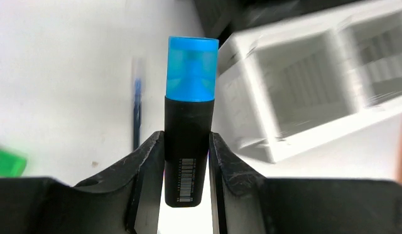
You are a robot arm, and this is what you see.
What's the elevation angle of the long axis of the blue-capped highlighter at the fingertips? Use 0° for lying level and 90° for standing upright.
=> 24°
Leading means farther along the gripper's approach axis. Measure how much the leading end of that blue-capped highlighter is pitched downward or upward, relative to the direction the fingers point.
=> up by 58°
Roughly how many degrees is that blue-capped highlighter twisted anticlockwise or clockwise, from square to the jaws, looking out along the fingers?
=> clockwise by 7°
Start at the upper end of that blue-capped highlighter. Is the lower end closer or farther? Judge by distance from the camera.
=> farther
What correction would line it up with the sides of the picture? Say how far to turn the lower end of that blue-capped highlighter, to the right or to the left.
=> turn it right by 6°
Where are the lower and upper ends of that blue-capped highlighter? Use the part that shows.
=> (x=179, y=207) and (x=196, y=37)
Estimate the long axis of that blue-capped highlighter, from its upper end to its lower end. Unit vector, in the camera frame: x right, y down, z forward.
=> [-0.11, 0.93, 0.34]
